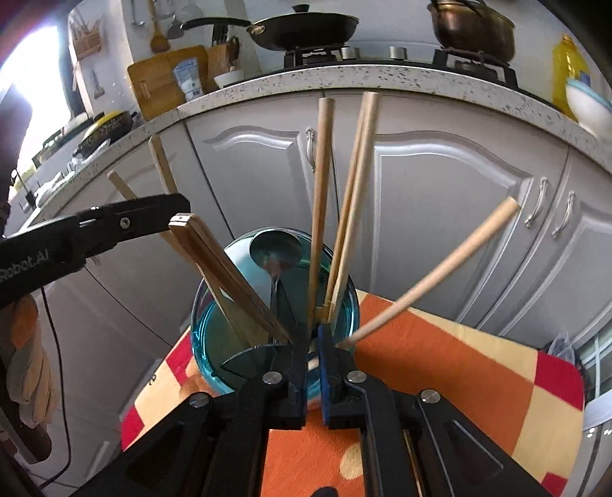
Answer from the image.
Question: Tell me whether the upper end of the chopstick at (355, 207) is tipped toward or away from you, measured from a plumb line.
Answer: away

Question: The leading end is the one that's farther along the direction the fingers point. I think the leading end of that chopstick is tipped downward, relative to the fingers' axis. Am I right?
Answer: yes

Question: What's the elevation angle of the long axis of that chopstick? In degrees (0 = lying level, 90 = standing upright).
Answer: 71 degrees

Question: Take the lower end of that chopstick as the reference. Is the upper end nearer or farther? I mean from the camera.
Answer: nearer

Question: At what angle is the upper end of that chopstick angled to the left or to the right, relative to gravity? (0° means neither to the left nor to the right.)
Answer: right by 13 degrees

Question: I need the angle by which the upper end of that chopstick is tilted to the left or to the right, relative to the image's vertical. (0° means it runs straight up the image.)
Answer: right by 11 degrees

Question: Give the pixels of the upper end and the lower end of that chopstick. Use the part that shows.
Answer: (373, 92) and (330, 322)

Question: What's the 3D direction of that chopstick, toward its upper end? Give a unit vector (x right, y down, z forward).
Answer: [0.08, -0.85, -0.52]

